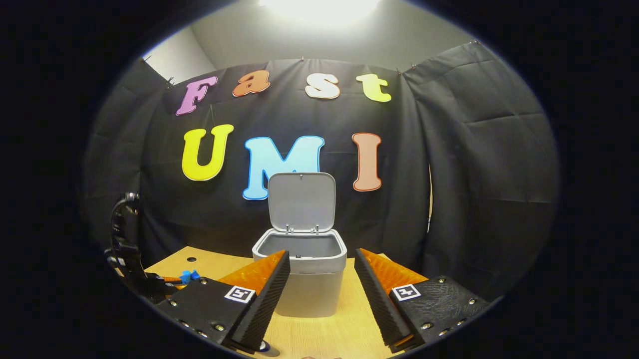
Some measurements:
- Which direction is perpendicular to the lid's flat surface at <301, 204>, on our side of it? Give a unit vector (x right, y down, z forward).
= [0.04, 0.07, -1.00]
